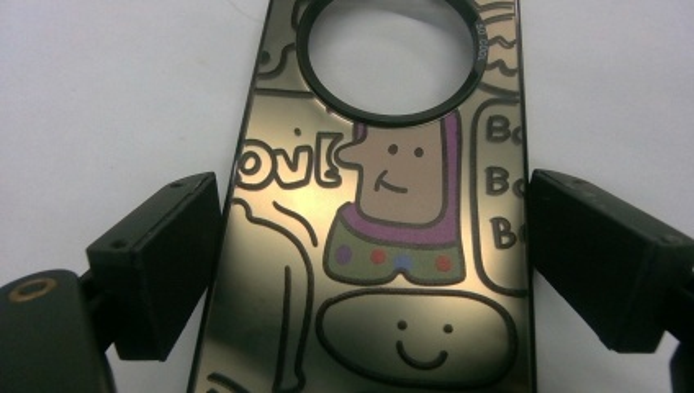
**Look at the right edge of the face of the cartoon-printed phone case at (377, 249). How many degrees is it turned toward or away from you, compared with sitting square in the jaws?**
Toward by 2°.

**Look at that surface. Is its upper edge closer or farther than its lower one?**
Farther.

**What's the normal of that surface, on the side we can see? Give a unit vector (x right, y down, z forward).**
[-0.03, -0.32, -0.95]

